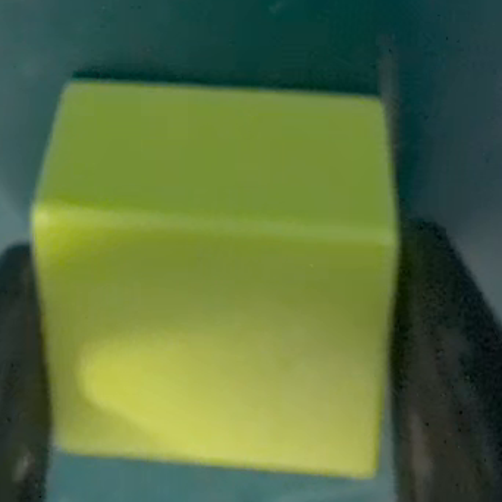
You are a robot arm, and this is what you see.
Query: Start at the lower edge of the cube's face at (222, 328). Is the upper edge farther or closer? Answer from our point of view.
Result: Closer
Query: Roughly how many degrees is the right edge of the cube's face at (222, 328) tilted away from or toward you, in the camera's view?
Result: 4 degrees toward me
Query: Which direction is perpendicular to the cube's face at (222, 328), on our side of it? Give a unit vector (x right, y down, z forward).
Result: [-0.02, 0.74, -0.68]
